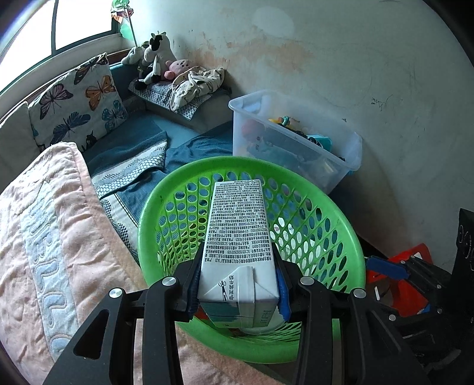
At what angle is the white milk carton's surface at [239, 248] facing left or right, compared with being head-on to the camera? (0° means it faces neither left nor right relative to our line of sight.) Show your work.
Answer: Normal (right, down, forward): x=-0.09, y=-0.80, z=-0.59
Result: 5 degrees left.
